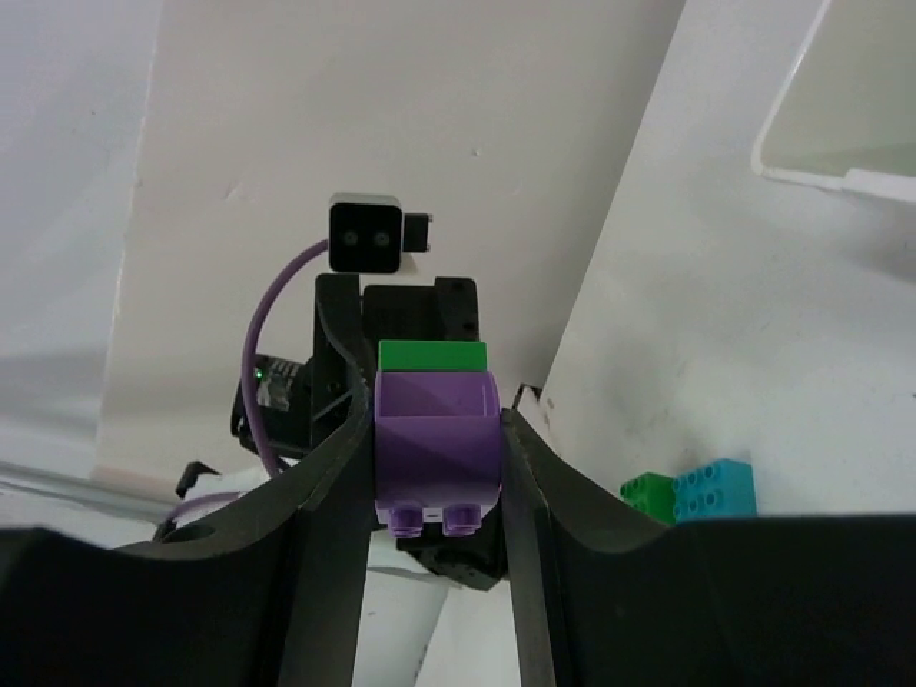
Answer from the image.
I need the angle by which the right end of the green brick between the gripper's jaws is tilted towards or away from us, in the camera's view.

0°

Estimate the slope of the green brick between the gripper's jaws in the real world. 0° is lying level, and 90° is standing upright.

75°

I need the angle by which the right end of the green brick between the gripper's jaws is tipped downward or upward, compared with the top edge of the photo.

down by 1°

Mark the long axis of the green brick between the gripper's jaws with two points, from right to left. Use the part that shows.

(486, 357) and (378, 355)

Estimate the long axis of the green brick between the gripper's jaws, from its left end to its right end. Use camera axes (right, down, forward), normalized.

[1.00, 0.02, 0.05]

